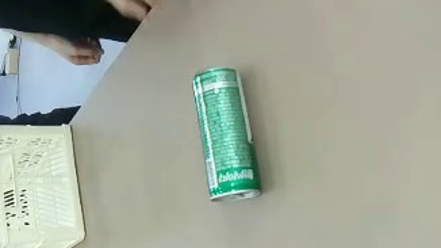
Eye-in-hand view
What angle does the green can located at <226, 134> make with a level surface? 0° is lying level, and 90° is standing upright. 1°
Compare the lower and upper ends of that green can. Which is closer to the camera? The lower end
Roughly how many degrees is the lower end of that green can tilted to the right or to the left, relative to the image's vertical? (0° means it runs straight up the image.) 10° to the right
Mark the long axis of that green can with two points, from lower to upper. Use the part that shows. <237, 200> and <214, 68>
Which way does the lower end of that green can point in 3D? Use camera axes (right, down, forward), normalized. [0.16, 0.96, -0.24]
